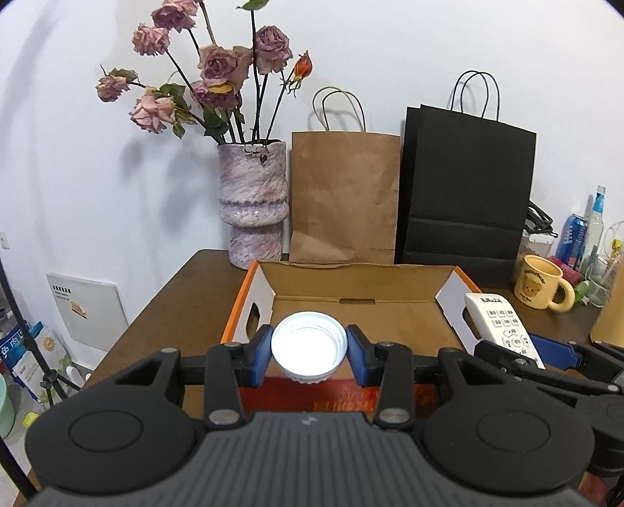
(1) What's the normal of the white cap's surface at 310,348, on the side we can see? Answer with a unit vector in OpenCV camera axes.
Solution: (0.02, -0.70, -0.71)
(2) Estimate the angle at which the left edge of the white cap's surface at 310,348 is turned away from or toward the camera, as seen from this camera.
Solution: 1 degree toward
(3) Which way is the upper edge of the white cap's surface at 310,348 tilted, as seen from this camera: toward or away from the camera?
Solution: Away
